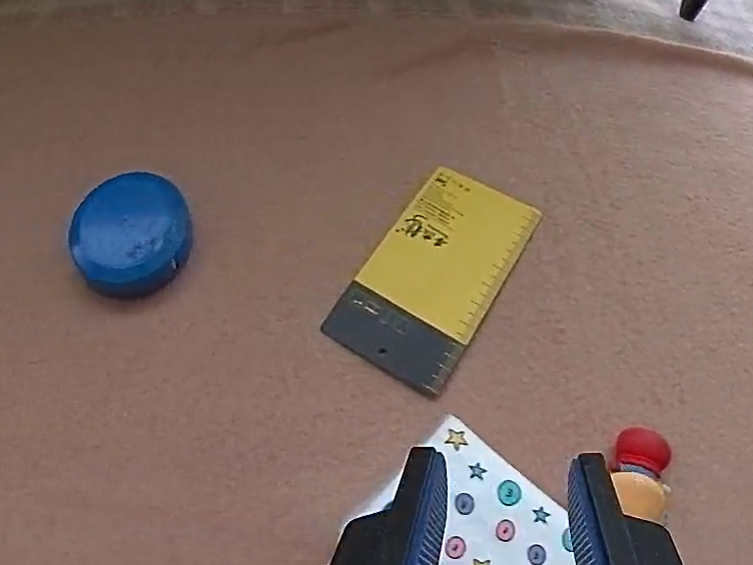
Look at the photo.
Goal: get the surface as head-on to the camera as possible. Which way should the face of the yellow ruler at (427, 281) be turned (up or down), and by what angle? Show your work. Normal (right, down, forward): [0.10, -0.46, -0.88]
Result: Turn it down by 28°.
